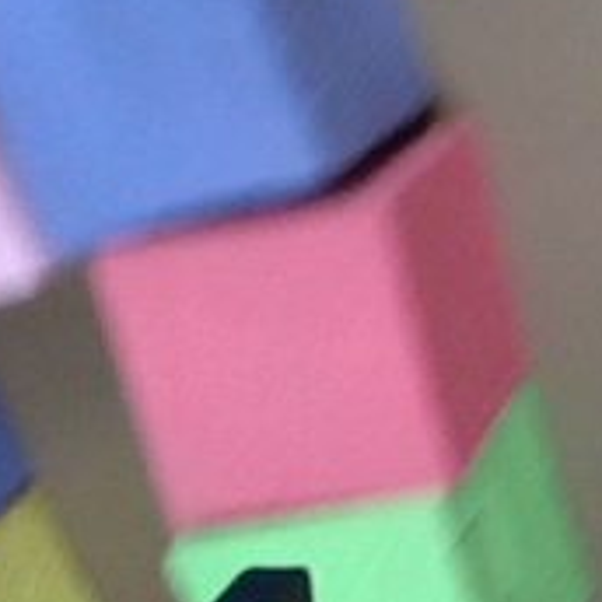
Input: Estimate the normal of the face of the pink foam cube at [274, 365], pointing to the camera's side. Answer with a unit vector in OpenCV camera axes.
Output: x=-0.39, y=0.36, z=-0.85
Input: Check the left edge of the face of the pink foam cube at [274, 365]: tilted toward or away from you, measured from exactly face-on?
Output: Away from me.
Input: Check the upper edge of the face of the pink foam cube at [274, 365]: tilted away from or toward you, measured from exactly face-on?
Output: Toward me.
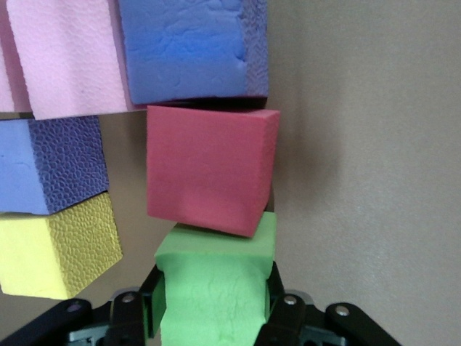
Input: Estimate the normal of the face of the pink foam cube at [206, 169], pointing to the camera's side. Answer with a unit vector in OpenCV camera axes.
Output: x=-0.27, y=0.25, z=-0.93
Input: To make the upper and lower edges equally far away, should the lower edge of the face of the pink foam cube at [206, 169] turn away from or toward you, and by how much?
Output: Turn it 14° toward me.
